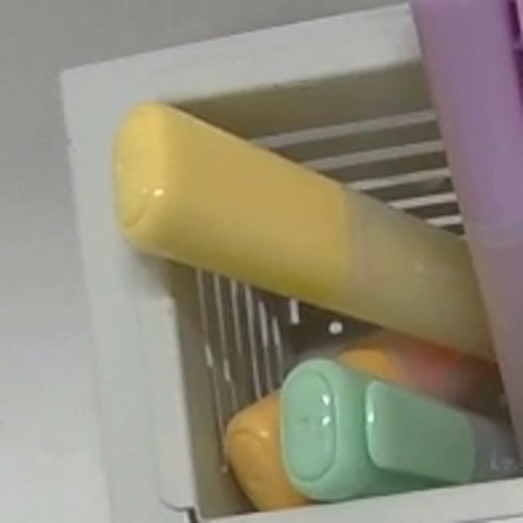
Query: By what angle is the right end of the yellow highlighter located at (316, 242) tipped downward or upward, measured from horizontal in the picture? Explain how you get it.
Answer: Ends: right (508, 311); left (109, 167)
Result: 20° down.
